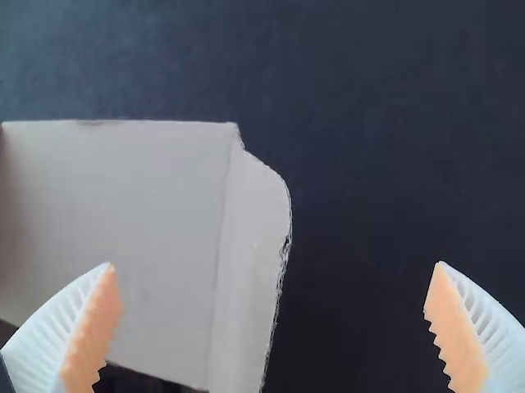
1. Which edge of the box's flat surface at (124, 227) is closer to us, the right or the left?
The right edge
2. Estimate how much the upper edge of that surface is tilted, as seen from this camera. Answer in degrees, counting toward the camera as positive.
-6
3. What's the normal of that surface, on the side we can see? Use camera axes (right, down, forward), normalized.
(-0.22, -0.16, -0.96)
